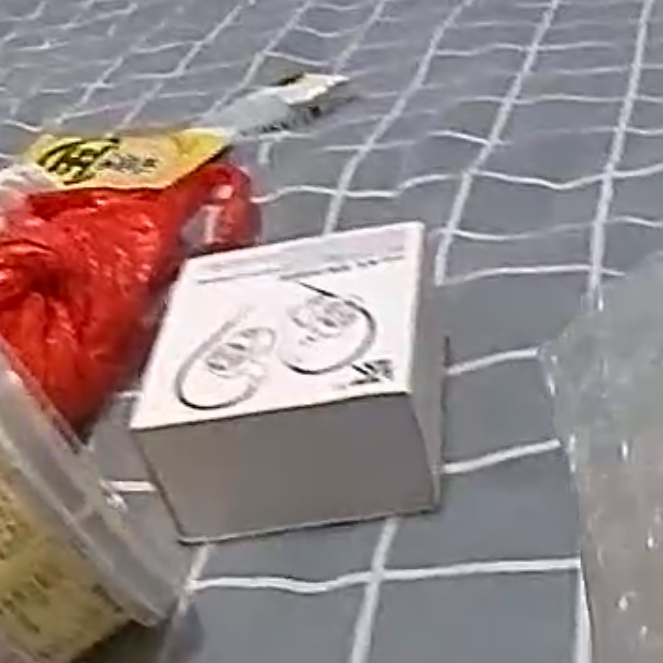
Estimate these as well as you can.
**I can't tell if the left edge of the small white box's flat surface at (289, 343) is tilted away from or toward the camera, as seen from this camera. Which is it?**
Away.

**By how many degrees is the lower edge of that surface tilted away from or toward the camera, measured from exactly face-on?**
52 deg toward.

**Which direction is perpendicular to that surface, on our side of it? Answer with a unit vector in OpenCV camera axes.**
x=-0.25, y=-0.77, z=-0.59

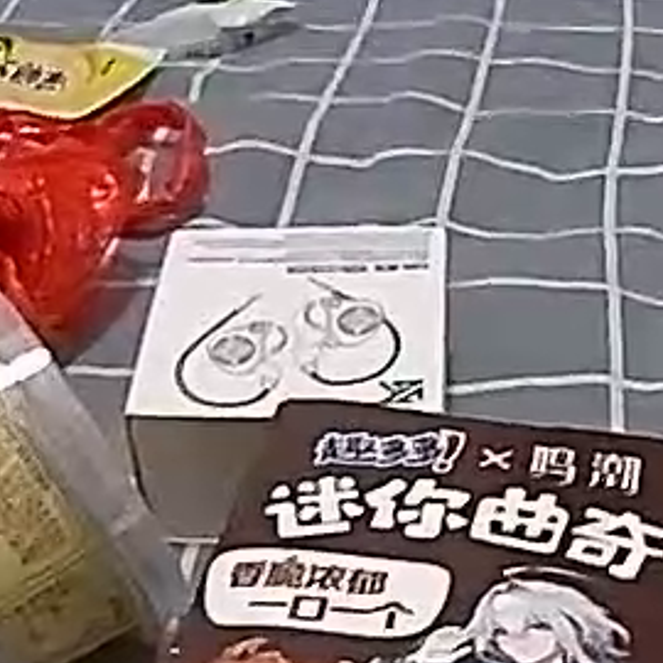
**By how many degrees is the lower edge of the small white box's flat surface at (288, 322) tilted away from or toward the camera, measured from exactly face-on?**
50 deg toward.

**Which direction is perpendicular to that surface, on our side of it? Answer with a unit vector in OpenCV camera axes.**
x=-0.07, y=-0.75, z=-0.65

